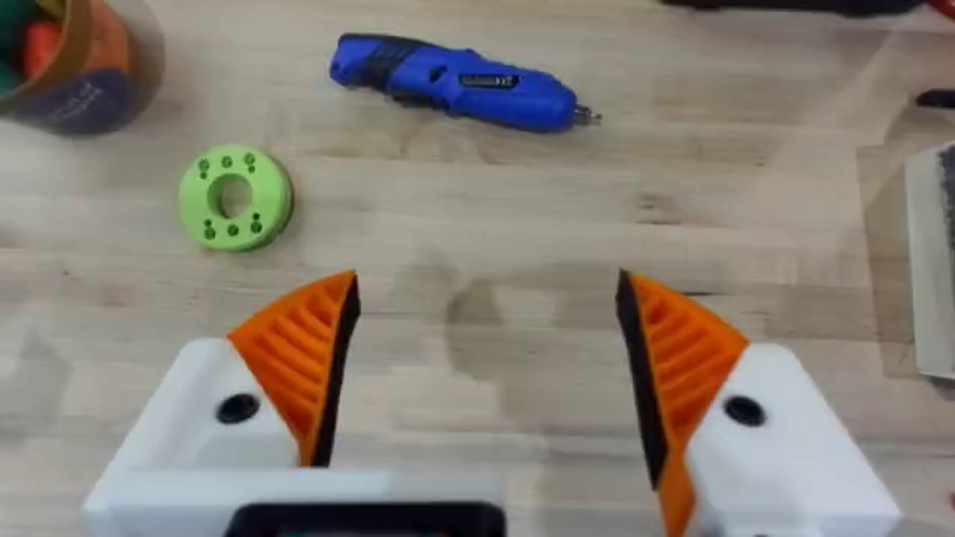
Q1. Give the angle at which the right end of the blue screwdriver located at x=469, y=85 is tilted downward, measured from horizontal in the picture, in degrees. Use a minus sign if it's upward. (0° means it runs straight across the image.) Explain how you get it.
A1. Ends: right x=599, y=119; left x=332, y=50
Result: 14

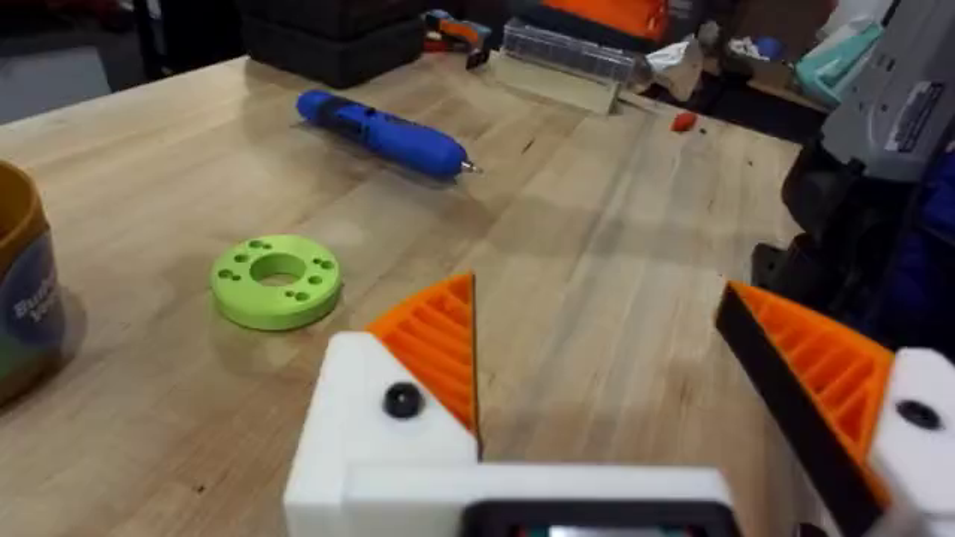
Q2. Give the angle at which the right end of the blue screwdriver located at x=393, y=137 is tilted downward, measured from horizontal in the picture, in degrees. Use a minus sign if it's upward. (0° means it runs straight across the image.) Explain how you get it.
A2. Ends: right x=480, y=173; left x=298, y=98
Result: 22

